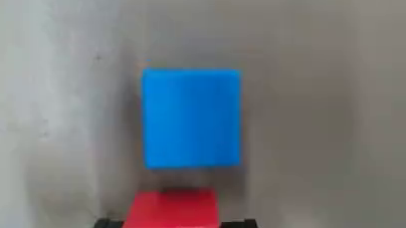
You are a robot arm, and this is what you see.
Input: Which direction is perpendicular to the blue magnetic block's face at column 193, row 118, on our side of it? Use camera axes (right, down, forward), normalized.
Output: x=0.08, y=0.11, z=-0.99
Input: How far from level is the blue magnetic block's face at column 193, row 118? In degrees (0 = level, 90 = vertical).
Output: 2°
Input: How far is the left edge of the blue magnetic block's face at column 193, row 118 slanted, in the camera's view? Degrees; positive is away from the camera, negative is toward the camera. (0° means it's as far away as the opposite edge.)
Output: -3
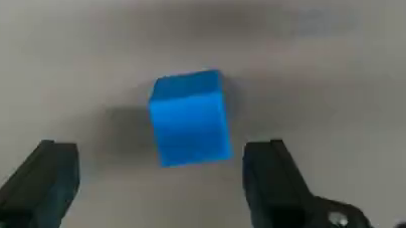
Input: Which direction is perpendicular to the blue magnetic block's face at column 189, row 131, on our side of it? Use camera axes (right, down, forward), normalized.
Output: x=-0.04, y=0.35, z=-0.94
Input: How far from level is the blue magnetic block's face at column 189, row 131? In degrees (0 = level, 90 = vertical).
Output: 5°
